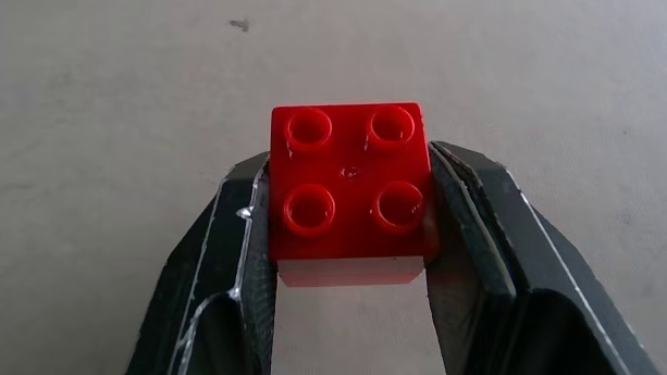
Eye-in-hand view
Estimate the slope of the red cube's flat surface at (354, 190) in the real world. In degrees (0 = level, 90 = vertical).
4 degrees
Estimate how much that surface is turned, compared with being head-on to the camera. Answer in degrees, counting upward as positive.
15
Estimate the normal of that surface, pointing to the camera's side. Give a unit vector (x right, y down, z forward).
[-0.03, -0.27, -0.96]
